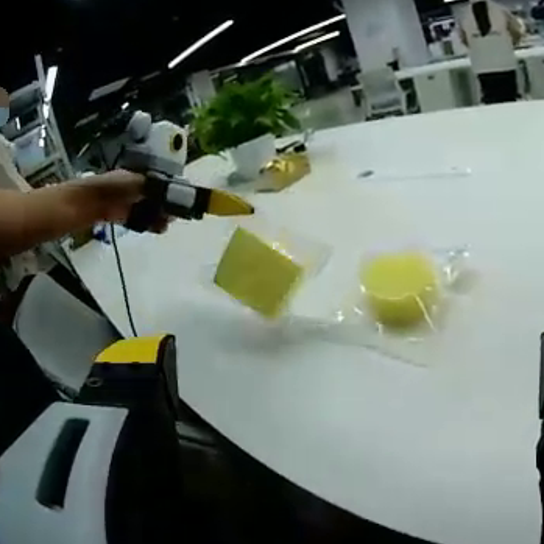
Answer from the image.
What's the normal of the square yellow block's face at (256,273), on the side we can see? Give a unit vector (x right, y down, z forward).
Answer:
x=-0.32, y=0.21, z=-0.92
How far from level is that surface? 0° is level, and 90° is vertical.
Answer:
66°
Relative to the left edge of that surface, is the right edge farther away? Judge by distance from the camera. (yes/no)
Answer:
no
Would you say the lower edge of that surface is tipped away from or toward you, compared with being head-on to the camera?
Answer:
away from me
